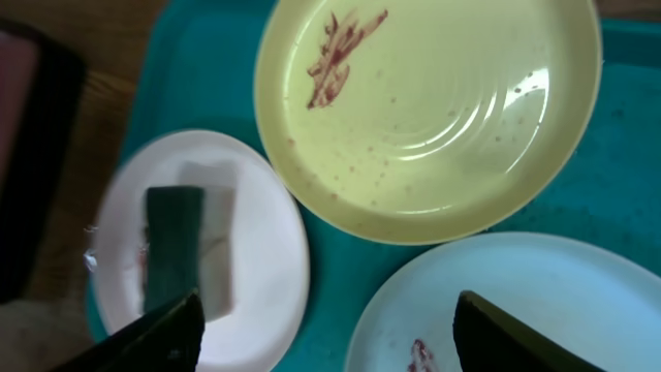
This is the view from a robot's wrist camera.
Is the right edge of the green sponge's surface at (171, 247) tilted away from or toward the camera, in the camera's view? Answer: Toward the camera.
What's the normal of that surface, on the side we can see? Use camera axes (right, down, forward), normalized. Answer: [-0.29, -0.06, -0.96]
